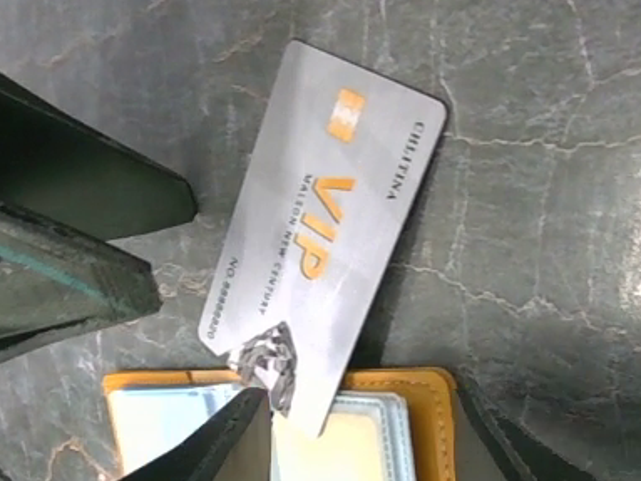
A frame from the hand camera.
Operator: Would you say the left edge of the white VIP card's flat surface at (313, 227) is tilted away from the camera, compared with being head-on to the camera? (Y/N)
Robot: Y
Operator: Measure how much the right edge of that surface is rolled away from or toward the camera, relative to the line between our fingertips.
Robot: 40 deg toward the camera
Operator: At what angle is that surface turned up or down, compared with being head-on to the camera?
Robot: 4 deg up
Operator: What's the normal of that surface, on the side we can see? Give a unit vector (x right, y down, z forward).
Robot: (-0.70, -0.04, -0.71)
